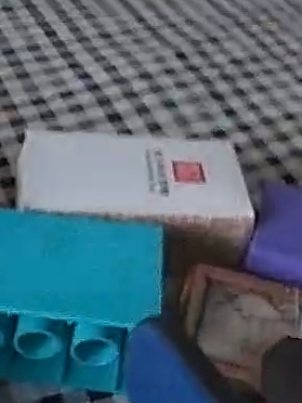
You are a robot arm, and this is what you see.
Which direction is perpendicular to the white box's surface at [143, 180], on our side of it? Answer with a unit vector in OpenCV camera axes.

x=0.14, y=-0.74, z=-0.65

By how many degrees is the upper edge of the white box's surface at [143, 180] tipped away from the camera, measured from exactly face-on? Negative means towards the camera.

50

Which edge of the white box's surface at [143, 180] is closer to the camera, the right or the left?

left

